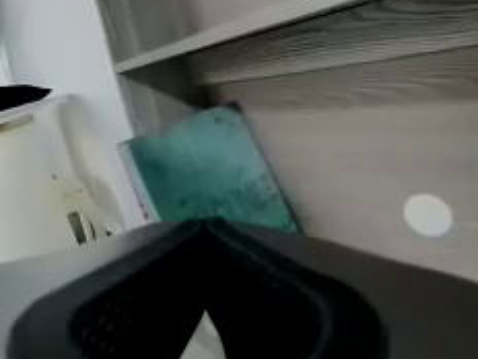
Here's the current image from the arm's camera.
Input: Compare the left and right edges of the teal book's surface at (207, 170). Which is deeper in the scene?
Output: right
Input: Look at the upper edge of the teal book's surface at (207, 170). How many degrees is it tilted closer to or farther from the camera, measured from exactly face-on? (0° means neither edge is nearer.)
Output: farther by 9°
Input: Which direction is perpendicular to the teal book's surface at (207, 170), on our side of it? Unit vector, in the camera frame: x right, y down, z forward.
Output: [0.54, -0.12, -0.84]
